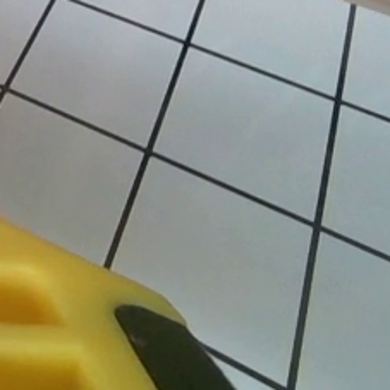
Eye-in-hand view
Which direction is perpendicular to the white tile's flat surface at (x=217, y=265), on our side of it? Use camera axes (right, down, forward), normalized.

x=0.31, y=-0.44, z=-0.84

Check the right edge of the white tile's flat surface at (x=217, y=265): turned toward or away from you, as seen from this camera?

away

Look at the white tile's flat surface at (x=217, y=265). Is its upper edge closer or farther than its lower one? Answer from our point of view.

farther

